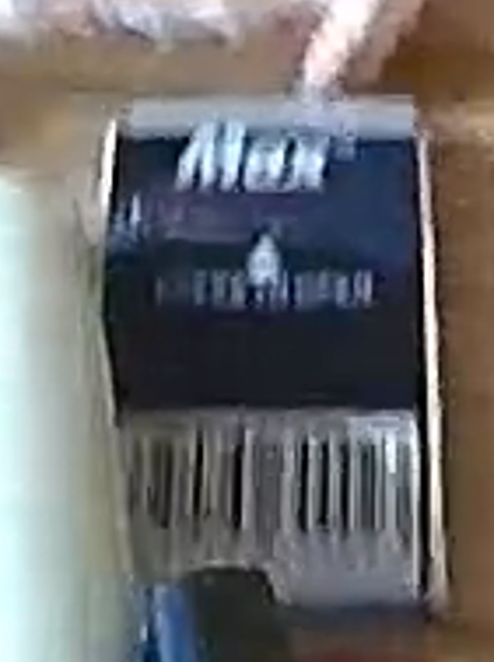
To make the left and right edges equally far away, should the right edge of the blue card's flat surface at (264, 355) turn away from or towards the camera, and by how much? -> turn it towards the camera by 1 degree
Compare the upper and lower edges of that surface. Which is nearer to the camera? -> the lower edge
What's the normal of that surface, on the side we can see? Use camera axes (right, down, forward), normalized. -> x=0.01, y=-0.55, z=-0.83
